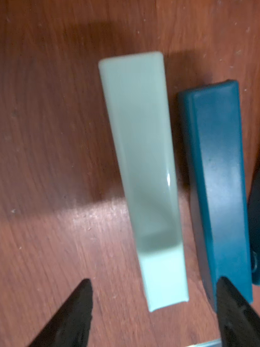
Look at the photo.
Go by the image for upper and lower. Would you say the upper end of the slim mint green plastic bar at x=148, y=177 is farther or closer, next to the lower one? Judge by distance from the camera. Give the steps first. Ends: upper x=130, y=54; lower x=168, y=307
Axis, lower to upper (right, down, forward): (-0.18, -0.92, -0.34)
Result: closer
